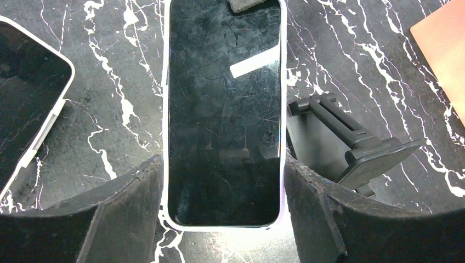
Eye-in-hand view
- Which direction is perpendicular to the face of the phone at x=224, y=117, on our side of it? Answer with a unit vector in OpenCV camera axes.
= (0.06, 0.03, -1.00)
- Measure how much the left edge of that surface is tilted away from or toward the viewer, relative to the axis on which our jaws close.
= 2° toward
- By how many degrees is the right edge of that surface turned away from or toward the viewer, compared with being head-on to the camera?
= 1° away
